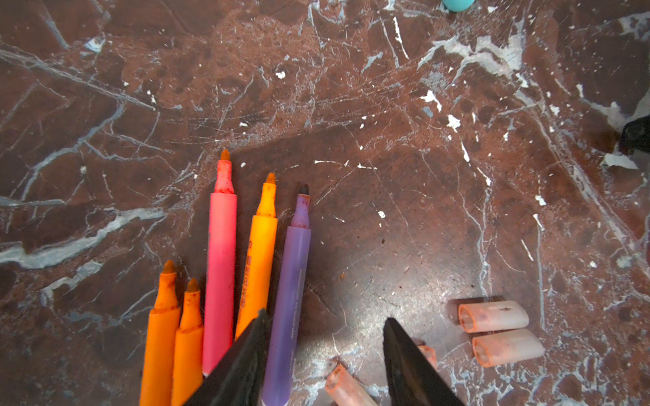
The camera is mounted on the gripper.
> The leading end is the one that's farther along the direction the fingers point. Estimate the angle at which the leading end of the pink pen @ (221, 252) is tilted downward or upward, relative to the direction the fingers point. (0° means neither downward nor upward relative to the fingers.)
57° up
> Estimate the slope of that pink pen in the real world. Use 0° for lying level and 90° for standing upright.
1°
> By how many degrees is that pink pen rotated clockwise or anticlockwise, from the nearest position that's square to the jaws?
0°
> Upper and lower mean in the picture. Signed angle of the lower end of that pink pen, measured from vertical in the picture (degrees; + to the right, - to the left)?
-3
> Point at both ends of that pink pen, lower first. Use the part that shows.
(216, 373) and (226, 149)
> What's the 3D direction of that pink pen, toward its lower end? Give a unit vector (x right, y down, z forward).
x=0.00, y=0.99, z=-0.11
